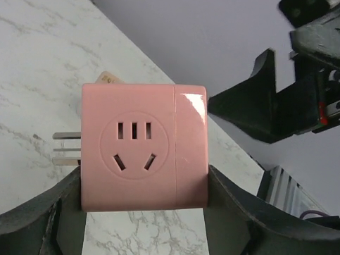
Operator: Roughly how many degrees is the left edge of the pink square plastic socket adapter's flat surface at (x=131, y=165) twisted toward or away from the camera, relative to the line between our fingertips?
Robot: 6° toward
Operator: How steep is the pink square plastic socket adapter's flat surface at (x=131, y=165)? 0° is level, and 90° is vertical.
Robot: 41°
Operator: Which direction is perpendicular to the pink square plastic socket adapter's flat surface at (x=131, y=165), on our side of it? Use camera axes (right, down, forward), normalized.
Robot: (0.16, -0.14, -0.98)
